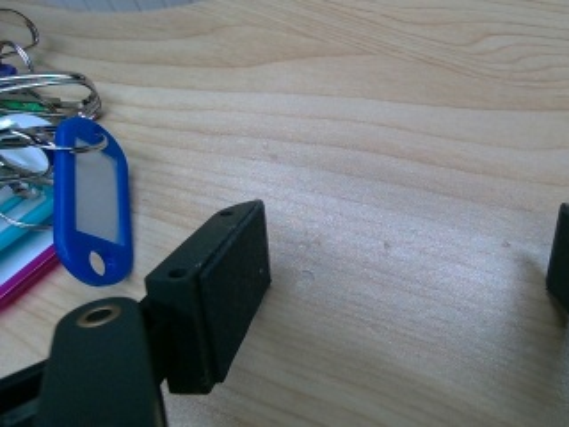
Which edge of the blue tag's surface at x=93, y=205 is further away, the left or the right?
Right.
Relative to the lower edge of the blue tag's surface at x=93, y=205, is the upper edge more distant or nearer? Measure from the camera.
More distant.
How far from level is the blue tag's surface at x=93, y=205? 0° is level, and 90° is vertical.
76 degrees.
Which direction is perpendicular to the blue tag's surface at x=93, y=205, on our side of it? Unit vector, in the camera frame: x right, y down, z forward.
[0.89, -0.32, -0.31]
